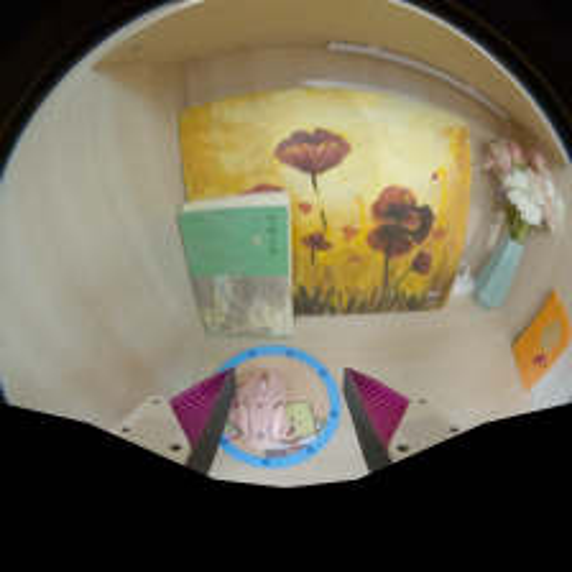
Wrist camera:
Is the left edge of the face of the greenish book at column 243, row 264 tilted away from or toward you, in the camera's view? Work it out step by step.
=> Normal (right, down, forward): [-0.09, 0.51, -0.86]
Result: away
